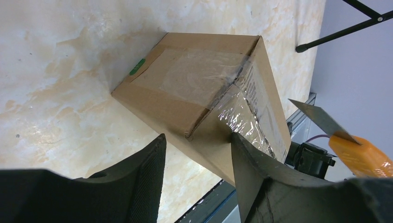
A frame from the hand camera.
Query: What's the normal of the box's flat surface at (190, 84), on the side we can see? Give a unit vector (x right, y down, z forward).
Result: (-0.43, -0.58, -0.69)
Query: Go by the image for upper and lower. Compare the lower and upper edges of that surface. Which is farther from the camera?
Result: The upper edge
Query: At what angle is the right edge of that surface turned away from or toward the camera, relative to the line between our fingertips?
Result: Toward the camera by 25°
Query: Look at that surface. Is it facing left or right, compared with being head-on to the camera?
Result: Left
